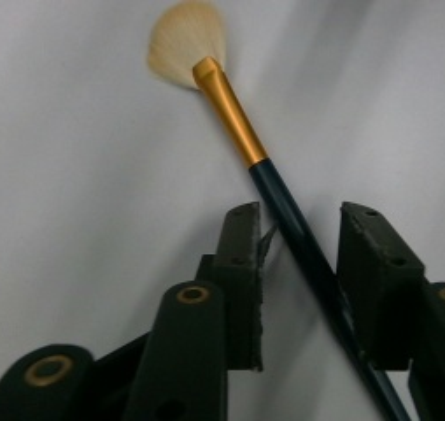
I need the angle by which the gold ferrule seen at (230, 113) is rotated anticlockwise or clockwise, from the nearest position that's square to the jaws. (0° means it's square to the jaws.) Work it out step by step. Ends: upper (201, 60); lower (258, 162)
Axis, lower to upper (right, down, forward): x=-0.47, y=-0.87, z=0.14
Fingers: x=0.11, y=-0.32, z=0.94
Result: anticlockwise by 32 deg
